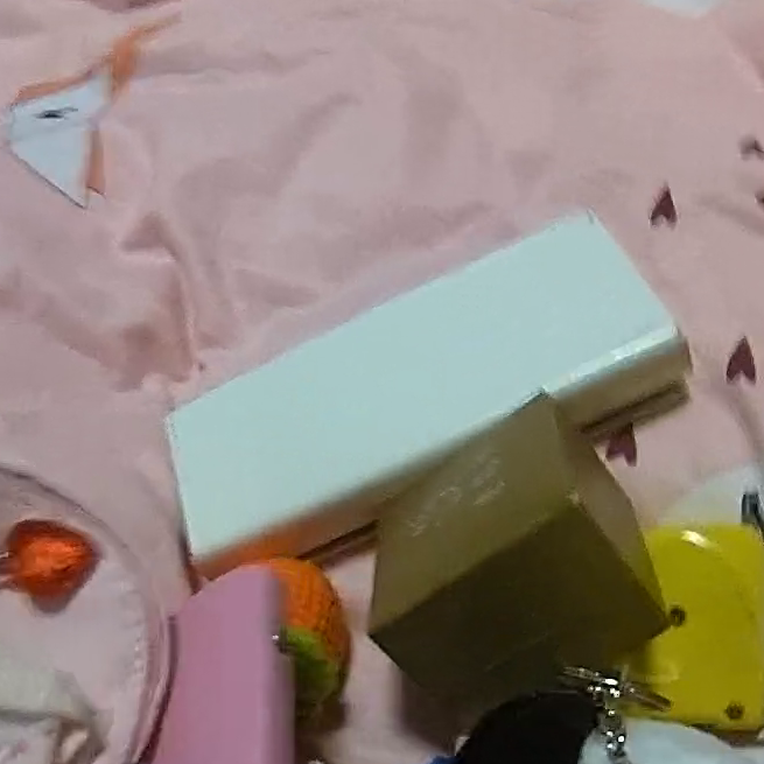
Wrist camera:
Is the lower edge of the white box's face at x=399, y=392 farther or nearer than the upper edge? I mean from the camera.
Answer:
Nearer.
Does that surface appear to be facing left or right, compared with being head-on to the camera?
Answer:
Left.
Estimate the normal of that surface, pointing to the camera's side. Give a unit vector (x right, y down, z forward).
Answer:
[-0.34, -0.56, -0.75]
